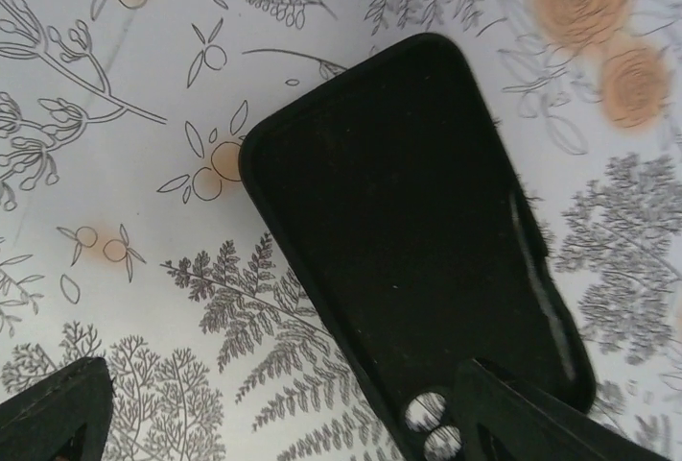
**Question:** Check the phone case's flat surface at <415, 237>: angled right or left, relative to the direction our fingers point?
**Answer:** Right.

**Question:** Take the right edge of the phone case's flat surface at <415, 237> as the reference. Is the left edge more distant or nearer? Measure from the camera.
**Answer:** Nearer.

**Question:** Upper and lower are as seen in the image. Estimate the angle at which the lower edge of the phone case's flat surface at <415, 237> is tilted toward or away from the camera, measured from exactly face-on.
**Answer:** 12 degrees away from the camera.

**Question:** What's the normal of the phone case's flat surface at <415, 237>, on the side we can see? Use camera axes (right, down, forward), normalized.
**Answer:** x=0.32, y=0.17, z=-0.93

